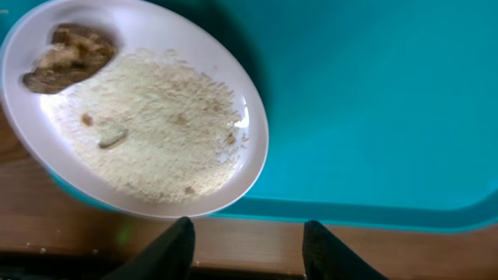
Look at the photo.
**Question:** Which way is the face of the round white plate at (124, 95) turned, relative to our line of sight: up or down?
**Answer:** down

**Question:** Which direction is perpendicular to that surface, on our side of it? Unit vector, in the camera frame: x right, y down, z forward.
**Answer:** x=-0.04, y=0.58, z=-0.81

